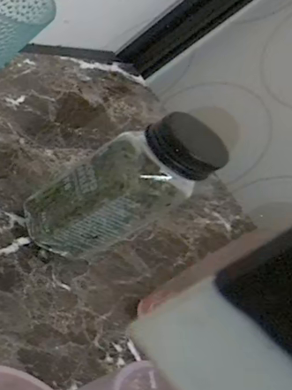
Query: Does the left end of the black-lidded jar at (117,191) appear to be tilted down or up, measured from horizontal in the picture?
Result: down
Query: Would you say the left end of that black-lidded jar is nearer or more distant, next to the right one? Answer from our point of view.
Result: more distant
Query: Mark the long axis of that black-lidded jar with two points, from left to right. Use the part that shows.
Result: (36,246) and (210,128)
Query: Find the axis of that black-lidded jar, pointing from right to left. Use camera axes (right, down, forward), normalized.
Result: (-0.70, 0.58, 0.41)
